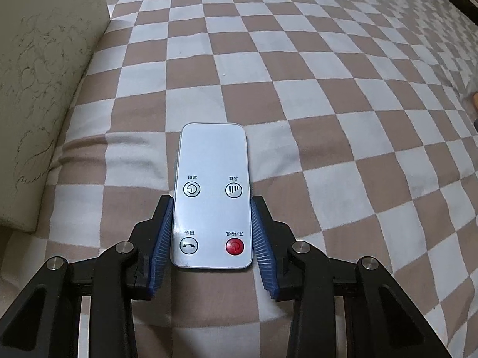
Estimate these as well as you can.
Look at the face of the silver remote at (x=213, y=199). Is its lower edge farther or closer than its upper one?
Closer
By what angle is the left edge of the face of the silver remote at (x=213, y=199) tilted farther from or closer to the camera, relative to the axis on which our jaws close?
0°
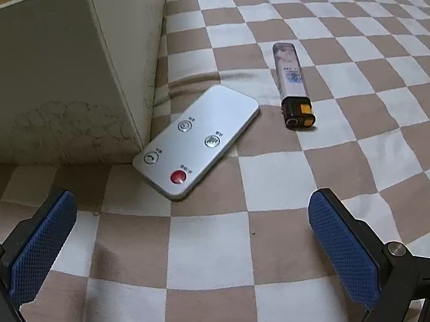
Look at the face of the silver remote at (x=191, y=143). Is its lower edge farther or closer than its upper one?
Closer
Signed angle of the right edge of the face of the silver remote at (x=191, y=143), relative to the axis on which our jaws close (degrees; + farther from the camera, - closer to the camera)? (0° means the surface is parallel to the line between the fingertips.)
-7
